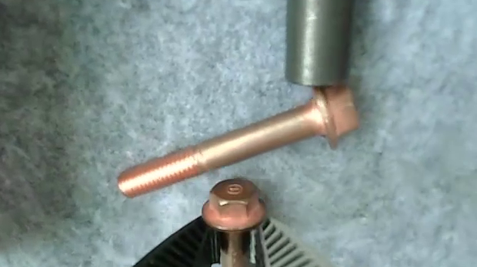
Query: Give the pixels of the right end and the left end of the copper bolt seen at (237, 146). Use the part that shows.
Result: (355, 104) and (119, 188)
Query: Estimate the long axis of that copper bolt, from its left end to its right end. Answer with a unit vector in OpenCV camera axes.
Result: [0.92, -0.34, -0.19]
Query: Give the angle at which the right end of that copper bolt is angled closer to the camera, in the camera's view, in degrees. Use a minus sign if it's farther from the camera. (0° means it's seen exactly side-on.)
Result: 13
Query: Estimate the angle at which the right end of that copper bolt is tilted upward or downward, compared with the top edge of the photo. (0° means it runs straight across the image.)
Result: 20 degrees up
